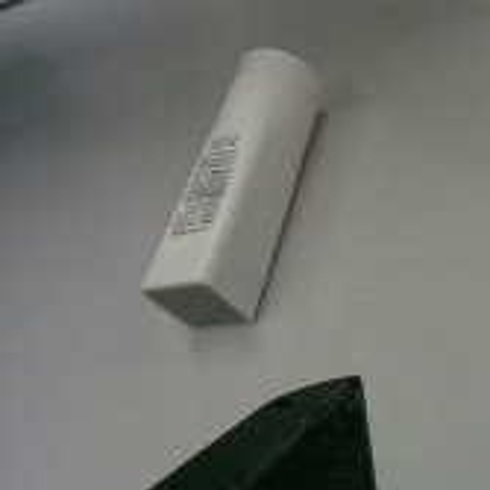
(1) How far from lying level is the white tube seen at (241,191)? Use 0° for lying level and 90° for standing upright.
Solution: 3 degrees
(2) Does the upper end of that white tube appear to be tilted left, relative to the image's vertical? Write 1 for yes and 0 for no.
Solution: 0
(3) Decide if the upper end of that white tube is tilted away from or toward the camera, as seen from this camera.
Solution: away
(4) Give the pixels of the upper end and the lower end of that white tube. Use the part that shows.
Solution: (290,56) and (194,325)
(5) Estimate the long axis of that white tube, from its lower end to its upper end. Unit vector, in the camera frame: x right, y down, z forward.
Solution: x=0.26, y=-0.80, z=0.54
